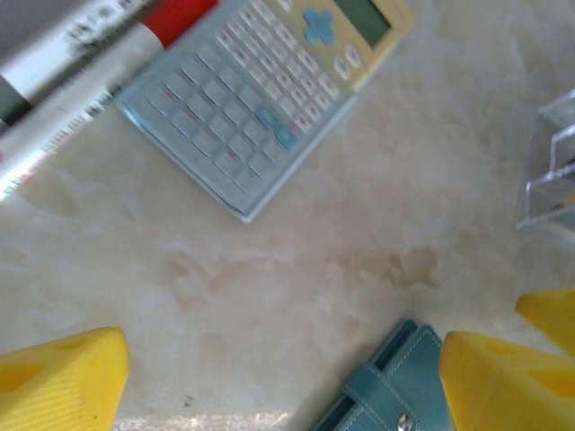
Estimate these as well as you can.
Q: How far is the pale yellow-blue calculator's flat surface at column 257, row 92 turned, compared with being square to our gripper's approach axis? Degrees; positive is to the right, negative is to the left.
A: 25
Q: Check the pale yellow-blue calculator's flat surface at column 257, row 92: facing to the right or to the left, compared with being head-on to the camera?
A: right
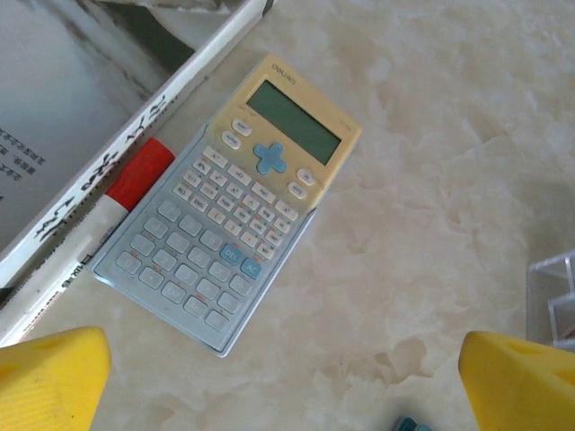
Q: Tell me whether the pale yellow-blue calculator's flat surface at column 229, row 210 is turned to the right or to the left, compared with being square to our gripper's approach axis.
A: right
